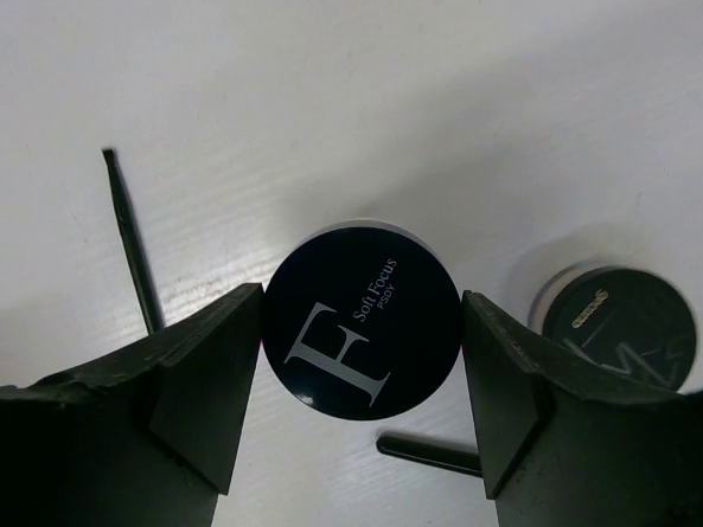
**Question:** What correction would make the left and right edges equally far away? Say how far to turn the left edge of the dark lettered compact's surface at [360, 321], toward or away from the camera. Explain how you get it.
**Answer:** Normal (right, down, forward): (-0.08, 0.16, -0.98)
Result: Turn it toward the camera by 3°.

